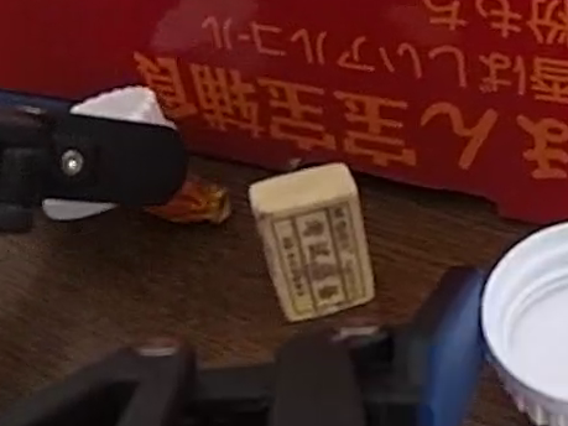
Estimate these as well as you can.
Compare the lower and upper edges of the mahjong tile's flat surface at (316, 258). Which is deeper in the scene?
lower
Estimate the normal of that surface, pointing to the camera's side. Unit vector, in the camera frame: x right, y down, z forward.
(0.17, 0.55, -0.82)
